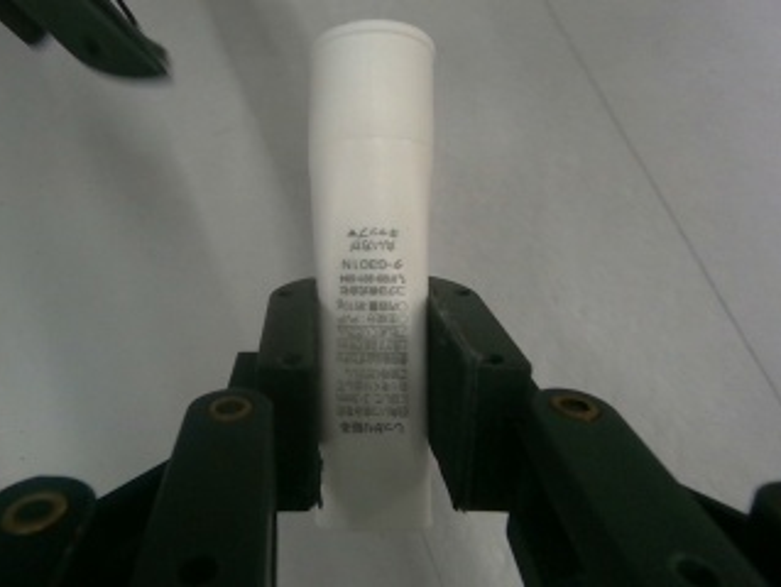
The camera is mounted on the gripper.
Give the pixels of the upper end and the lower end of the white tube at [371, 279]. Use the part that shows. [374, 22] and [367, 529]
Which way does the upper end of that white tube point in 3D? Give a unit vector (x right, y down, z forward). [0.01, -1.00, 0.06]
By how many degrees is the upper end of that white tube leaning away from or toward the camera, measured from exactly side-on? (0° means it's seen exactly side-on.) 6° away from the camera.
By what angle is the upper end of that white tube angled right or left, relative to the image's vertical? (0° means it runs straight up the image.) 1° right.
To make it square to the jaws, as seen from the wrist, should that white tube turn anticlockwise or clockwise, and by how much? Turn it 1° anticlockwise.
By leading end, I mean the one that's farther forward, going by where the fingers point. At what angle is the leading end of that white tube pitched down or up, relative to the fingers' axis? 68° up.
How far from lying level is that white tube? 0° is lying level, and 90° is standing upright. 6°.
